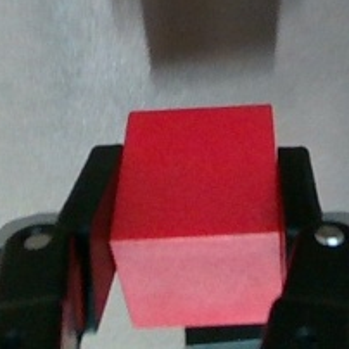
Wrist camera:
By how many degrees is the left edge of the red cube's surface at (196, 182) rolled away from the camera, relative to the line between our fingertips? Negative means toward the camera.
2

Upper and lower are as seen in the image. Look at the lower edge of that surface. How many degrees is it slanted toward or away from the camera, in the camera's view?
toward by 38°

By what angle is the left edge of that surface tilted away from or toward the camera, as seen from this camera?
away by 7°

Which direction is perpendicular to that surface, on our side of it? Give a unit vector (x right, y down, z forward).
x=-0.11, y=-0.63, z=-0.77

